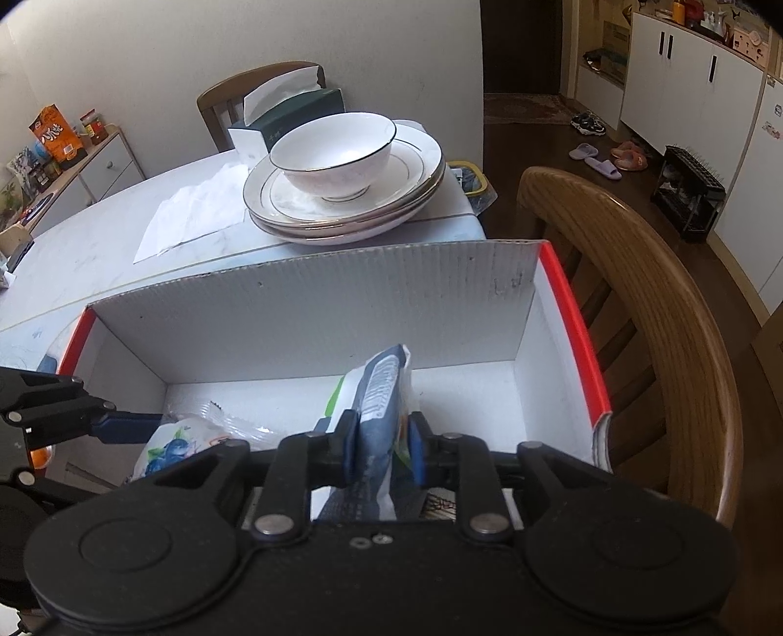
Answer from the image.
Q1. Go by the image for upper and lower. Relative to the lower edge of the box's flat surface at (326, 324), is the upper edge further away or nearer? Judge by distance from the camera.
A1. Nearer

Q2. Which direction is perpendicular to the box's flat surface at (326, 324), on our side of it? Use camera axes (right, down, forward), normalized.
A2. x=0.02, y=0.76, z=-0.64

